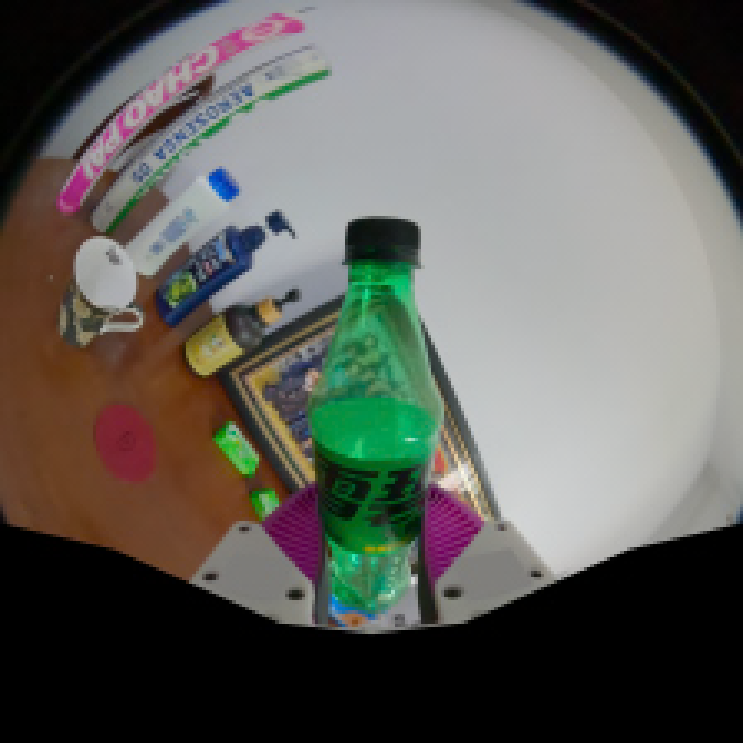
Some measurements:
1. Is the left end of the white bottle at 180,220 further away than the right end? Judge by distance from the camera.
Yes.
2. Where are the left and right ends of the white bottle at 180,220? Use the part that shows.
135,267 and 231,179
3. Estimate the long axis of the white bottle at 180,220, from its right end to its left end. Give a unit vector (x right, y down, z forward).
(-0.88, 0.45, 0.13)
